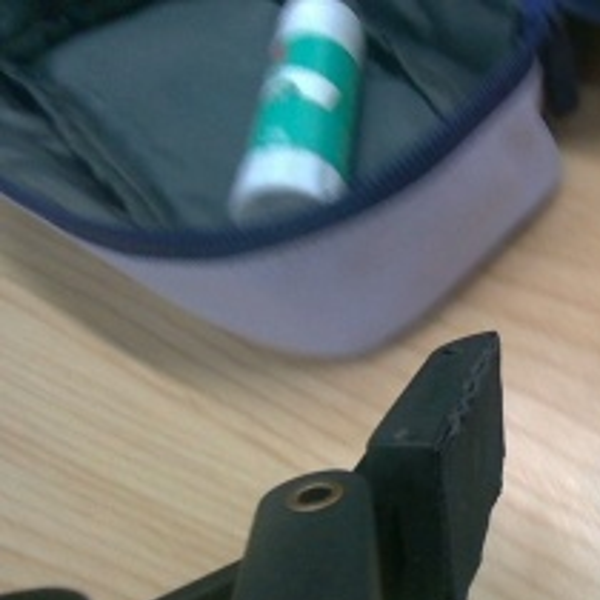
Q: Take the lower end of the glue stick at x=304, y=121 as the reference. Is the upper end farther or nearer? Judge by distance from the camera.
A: farther
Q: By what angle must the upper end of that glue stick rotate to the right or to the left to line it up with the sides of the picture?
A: turn it to the left by 16°
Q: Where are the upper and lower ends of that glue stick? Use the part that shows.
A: x=339, y=2 and x=271, y=233
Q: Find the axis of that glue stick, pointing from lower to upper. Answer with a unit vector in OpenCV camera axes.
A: (0.17, -0.77, 0.62)
